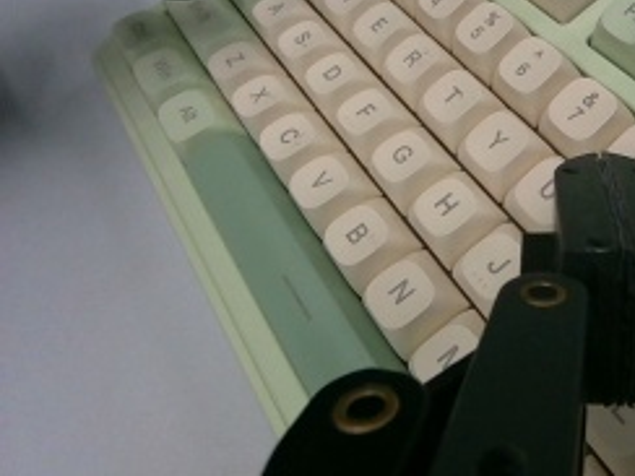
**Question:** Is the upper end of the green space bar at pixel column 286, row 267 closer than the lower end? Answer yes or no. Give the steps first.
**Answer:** Ends: upper column 207, row 134; lower column 363, row 395
Axis, lower to upper (right, down, forward): [-0.42, -0.67, 0.61]
Result: no

